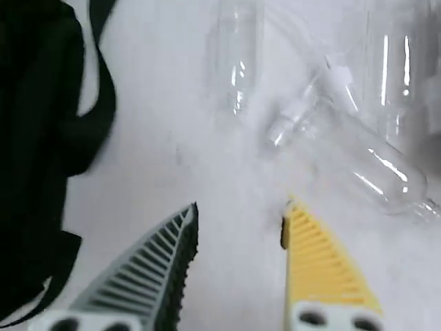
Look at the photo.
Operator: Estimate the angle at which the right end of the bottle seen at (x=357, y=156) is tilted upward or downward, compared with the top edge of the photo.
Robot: down by 37°
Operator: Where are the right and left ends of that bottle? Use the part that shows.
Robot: (x=438, y=218) and (x=287, y=103)
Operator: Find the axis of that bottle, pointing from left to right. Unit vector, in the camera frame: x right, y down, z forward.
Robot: x=0.66, y=0.64, z=-0.38
